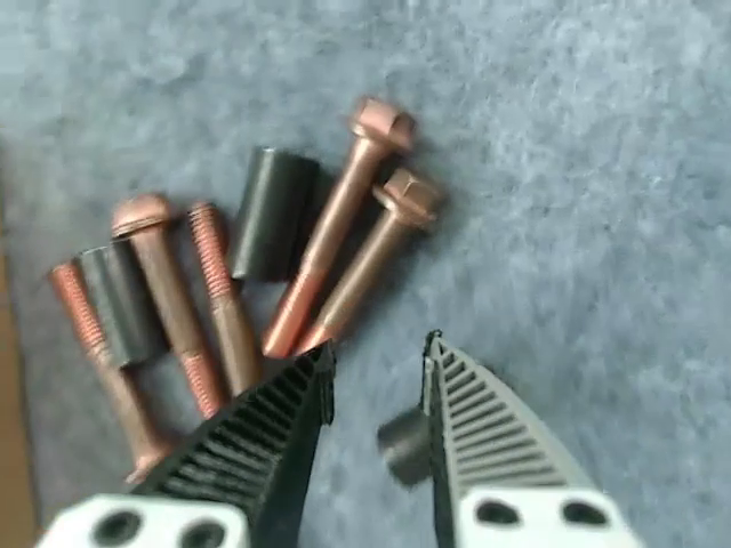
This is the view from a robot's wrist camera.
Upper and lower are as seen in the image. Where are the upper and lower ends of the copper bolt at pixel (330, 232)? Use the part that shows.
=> (389, 104) and (271, 357)
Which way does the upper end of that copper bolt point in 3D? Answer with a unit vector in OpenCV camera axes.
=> [0.43, -0.86, -0.26]
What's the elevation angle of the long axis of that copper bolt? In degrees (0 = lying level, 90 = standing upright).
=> 4 degrees
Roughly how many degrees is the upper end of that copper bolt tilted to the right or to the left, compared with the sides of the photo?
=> 25 degrees to the right
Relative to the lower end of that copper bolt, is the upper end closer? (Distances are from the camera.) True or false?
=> true
